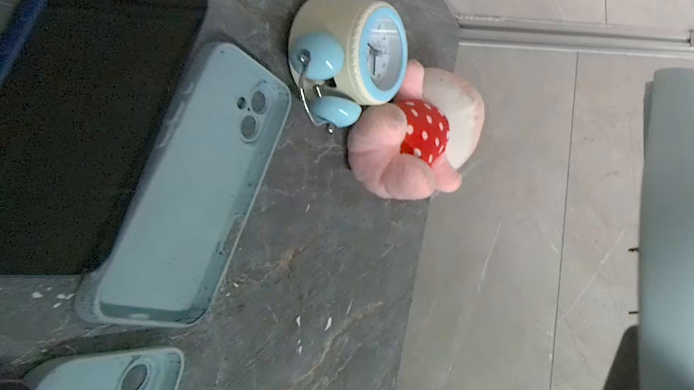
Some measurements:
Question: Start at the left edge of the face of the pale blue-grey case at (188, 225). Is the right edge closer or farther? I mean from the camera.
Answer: farther

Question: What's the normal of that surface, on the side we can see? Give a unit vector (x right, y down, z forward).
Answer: x=0.88, y=0.10, z=-0.47

